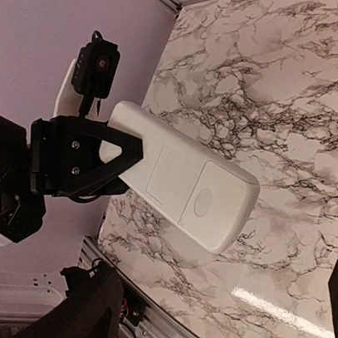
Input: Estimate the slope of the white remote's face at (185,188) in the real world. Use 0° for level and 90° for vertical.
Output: 15°
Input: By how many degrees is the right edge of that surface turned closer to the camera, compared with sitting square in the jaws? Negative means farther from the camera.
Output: 29
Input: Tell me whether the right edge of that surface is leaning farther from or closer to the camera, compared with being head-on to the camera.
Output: Closer to the camera
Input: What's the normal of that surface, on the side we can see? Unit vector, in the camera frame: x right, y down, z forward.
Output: x=-0.63, y=-0.01, z=-0.78
